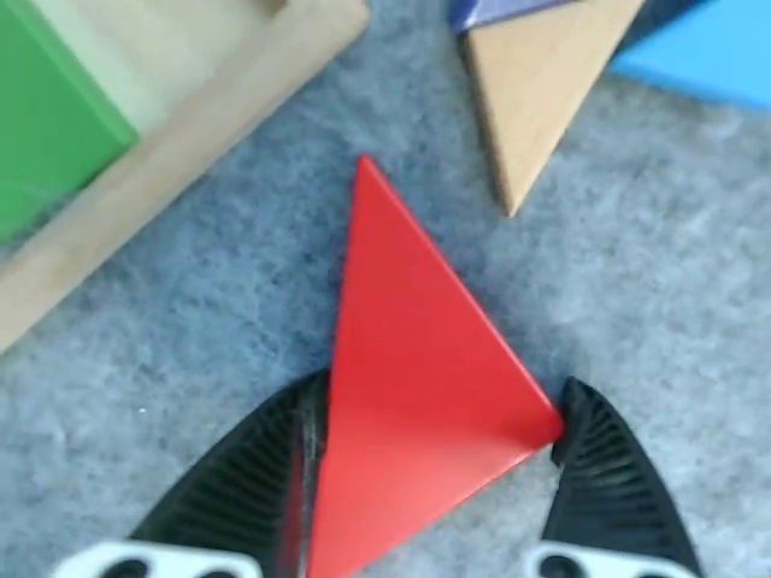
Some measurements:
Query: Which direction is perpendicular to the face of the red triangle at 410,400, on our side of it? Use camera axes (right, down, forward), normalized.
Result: x=-0.12, y=0.22, z=-0.97
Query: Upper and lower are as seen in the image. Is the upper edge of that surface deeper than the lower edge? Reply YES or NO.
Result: NO
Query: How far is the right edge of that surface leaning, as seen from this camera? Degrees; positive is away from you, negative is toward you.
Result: -5
